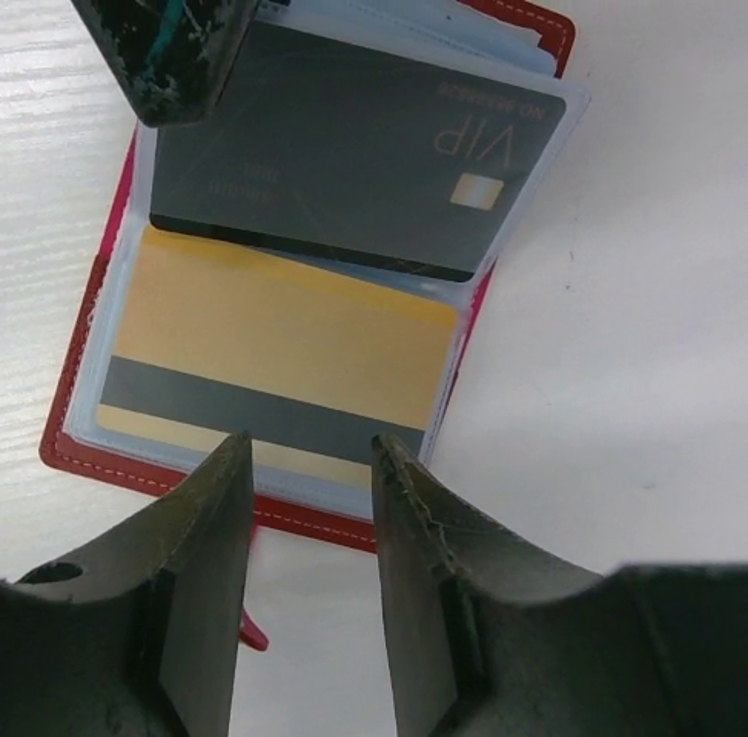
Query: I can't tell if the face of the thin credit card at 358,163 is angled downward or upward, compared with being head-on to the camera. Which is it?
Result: Down
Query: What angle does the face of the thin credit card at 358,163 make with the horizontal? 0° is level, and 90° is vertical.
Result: 40°
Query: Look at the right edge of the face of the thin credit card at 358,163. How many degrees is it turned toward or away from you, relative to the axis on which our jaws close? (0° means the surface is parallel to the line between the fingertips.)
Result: Away by 3°
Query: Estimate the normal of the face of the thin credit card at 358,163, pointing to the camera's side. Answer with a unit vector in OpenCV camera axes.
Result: [0.11, 0.72, -0.68]
